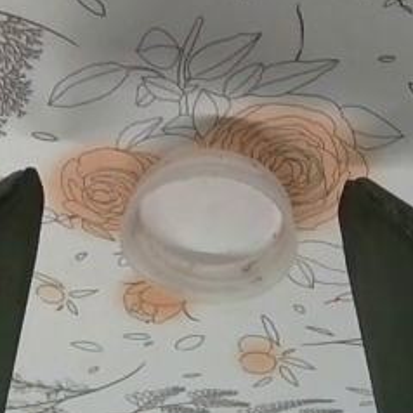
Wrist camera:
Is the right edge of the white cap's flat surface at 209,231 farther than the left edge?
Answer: No.
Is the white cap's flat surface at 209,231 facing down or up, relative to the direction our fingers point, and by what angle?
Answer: Up by 16°.
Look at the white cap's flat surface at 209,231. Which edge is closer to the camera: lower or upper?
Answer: Upper.
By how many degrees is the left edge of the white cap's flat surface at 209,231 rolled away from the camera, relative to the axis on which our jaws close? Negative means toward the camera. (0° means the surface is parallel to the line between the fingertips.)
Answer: 11
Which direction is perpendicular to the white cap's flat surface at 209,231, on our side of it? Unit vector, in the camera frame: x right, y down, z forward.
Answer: [-0.18, 0.66, -0.73]
